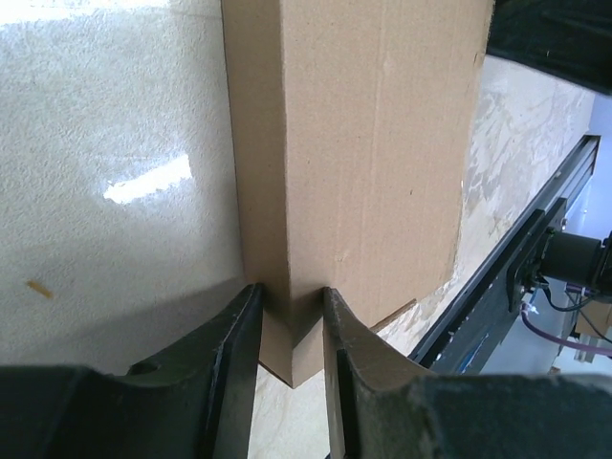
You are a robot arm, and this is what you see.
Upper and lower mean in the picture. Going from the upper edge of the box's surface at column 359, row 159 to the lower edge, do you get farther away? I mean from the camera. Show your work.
Normal (right, down, forward): (0.67, 0.28, -0.69)
Result: Yep.
